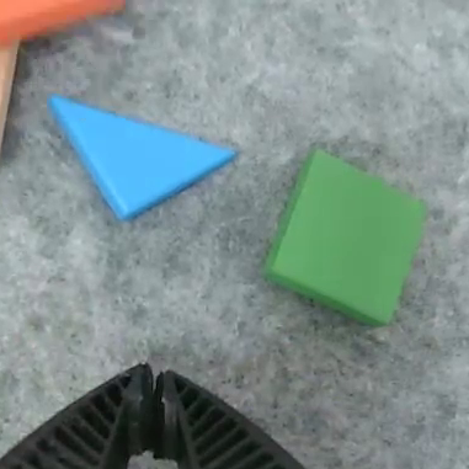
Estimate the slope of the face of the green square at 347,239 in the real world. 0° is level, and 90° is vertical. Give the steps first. Normal (right, down, forward): x=0.28, y=-0.21, z=-0.94
Up: x=0.26, y=-0.22, z=-0.94
Result: 1°.
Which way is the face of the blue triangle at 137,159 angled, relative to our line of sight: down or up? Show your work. Normal (right, down, forward): x=0.29, y=-0.23, z=-0.93
Result: Up.
